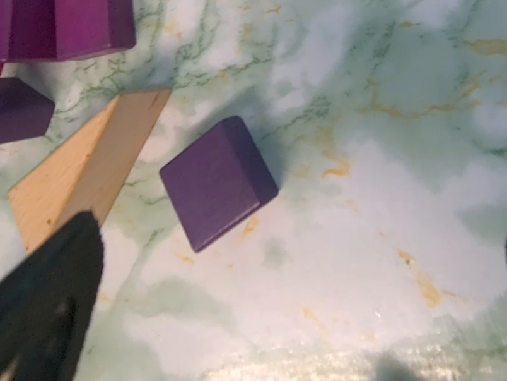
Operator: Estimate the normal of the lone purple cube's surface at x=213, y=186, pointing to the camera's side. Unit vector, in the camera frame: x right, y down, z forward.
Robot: x=-0.40, y=0.22, z=-0.89
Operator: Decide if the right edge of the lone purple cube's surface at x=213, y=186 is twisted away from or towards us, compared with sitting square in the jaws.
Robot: towards us
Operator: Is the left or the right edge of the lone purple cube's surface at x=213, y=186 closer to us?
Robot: the right edge
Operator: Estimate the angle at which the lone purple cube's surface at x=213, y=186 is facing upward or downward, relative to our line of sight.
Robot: 14° downward
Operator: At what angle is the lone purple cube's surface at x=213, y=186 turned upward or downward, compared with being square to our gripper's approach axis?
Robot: 36° upward
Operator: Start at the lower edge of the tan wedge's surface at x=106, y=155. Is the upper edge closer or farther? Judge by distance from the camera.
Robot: closer
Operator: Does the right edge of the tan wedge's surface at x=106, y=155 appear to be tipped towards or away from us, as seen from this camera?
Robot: away from us
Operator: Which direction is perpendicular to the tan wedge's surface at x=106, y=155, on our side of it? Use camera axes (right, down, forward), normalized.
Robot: x=0.78, y=0.59, z=-0.21
